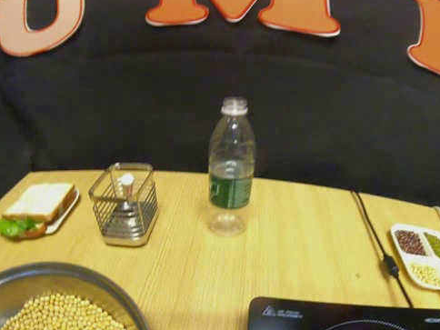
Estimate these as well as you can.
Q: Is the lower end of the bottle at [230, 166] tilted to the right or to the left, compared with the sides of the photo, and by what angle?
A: 5° left.
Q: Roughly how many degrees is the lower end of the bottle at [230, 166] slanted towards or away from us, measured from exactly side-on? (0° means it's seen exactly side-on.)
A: 17° away.
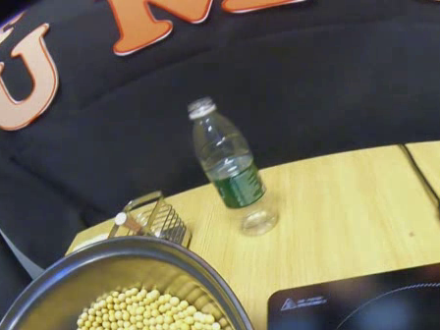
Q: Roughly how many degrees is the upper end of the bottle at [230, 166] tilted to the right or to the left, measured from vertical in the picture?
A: 27° left.
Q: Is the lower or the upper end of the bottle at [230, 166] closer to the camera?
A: Upper.
